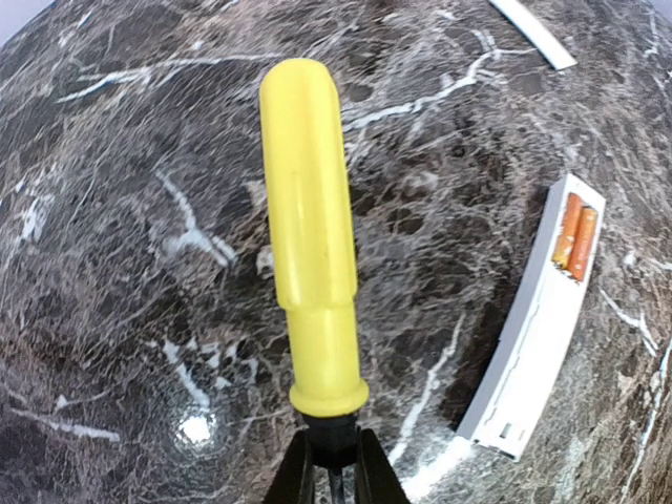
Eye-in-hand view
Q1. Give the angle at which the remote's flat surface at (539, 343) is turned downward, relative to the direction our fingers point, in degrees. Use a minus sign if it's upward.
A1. -39

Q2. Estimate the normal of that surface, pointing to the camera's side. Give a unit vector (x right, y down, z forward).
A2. [0.05, -0.26, -0.96]

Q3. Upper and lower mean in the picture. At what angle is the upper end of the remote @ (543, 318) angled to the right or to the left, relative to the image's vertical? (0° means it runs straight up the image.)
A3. 18 degrees to the right

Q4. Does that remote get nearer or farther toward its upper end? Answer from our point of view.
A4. farther

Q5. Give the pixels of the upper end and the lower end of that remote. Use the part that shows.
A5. (578, 175) and (486, 453)

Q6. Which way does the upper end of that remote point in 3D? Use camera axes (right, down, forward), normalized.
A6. [0.47, -0.84, 0.26]

